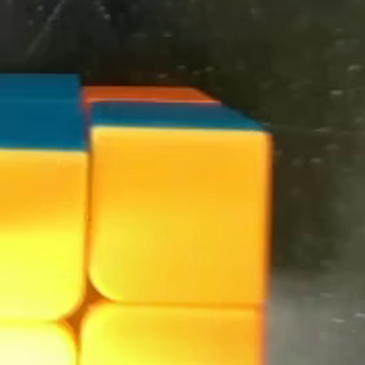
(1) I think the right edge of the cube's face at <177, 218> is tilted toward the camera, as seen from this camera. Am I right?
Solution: No.
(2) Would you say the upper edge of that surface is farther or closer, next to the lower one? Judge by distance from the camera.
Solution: Closer.
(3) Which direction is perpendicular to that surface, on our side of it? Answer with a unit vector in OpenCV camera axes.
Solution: [0.16, 0.24, -0.96]
